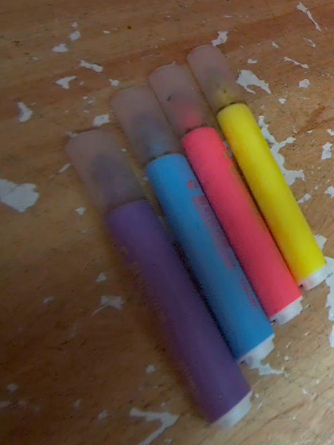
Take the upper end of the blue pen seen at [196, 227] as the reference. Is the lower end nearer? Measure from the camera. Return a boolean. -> true
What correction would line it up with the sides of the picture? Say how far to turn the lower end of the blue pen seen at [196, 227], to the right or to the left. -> turn it 27° left
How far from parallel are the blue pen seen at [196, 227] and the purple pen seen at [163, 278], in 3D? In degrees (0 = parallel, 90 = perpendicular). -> 2°
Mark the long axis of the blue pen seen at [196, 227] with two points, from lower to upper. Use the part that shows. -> [262, 359] and [125, 89]
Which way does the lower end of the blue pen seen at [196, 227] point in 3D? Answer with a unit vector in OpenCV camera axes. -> (0.42, 0.88, -0.24)
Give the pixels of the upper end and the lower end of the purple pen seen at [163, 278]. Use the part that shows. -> [84, 132] and [239, 420]
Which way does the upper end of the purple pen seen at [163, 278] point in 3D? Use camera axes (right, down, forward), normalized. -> (-0.44, -0.86, 0.25)
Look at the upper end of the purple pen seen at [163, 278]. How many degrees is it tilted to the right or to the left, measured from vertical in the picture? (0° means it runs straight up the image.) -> 28° left
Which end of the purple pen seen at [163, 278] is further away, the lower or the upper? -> upper
